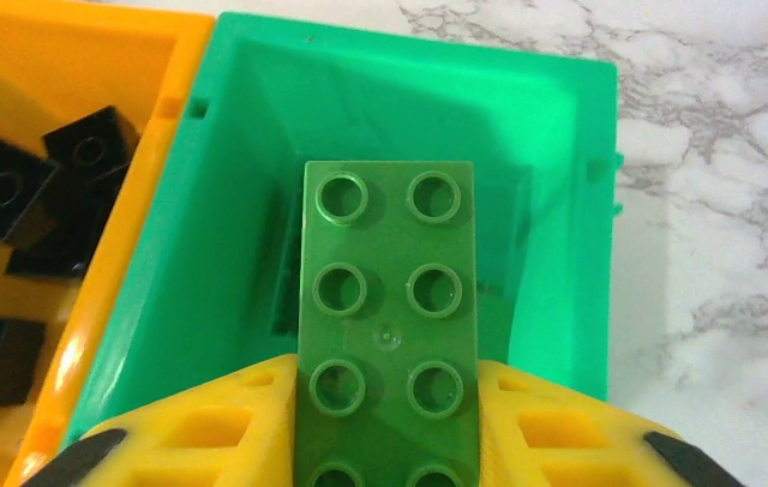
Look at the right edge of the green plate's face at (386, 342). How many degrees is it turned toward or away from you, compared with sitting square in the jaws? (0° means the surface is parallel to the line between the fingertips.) Toward by 1°.
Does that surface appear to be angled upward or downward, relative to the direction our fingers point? Up.
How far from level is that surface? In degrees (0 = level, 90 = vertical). 9°.
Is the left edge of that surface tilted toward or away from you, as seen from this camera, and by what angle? Away by 1°.
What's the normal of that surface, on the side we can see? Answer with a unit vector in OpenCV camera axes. [-0.03, -0.08, -1.00]
